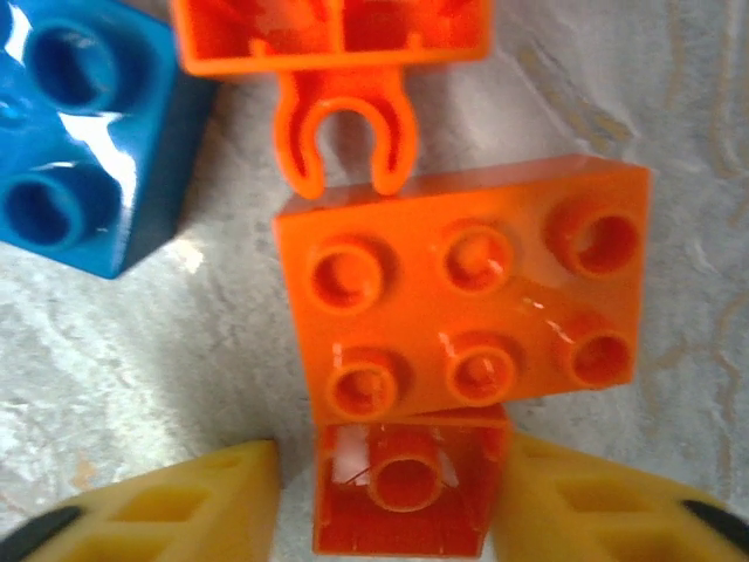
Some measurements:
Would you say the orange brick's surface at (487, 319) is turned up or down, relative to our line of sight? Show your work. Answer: Normal (right, down, forward): [0.05, 0.31, -0.95]
Result: down
